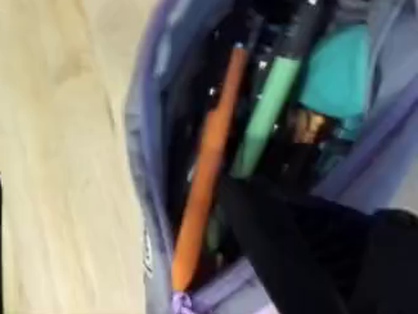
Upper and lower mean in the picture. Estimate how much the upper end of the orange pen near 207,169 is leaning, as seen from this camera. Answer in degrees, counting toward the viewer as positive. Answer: -3
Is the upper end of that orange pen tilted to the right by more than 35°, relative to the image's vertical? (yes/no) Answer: no
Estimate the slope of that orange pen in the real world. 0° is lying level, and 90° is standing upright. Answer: 21°
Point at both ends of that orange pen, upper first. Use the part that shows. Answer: 240,42 and 176,290
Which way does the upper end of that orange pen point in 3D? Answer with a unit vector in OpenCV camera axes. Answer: (0.23, -0.97, 0.08)
